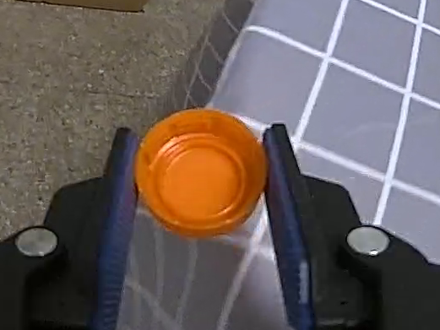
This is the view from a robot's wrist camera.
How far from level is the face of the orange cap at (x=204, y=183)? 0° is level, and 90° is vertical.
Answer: 12 degrees.
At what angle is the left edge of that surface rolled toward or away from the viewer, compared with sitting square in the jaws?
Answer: 2 degrees away.
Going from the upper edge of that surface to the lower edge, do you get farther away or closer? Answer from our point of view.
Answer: Closer.
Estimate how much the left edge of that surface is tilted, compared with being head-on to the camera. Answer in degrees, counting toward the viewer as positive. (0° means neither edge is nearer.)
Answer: 0
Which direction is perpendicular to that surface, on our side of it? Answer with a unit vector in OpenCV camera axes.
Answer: x=0.03, y=-0.27, z=-0.96
